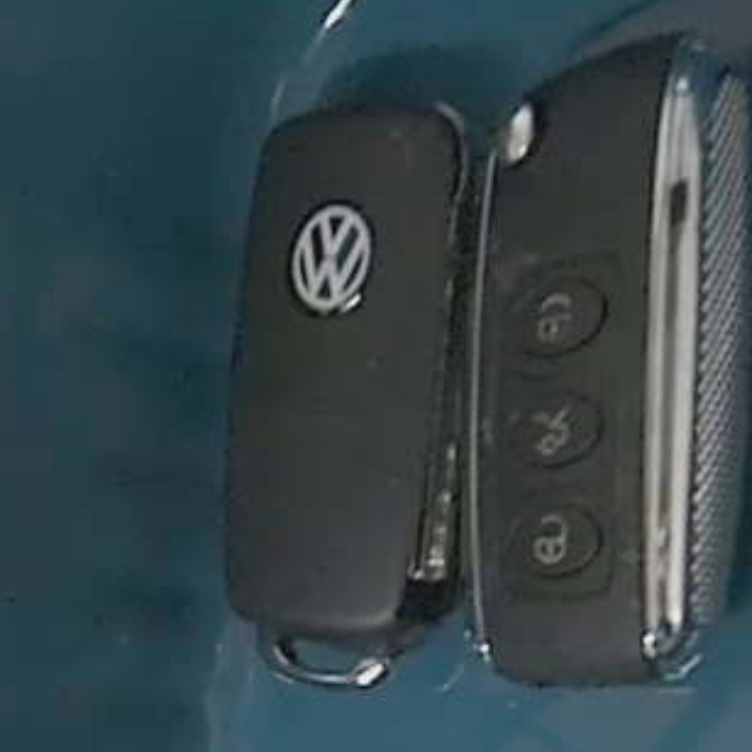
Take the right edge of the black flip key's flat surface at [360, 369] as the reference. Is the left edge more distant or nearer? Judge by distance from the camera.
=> More distant
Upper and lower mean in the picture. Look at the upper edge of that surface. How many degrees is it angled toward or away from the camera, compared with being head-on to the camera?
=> 9 degrees away
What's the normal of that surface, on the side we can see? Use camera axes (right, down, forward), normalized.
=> [-0.55, -0.13, -0.82]
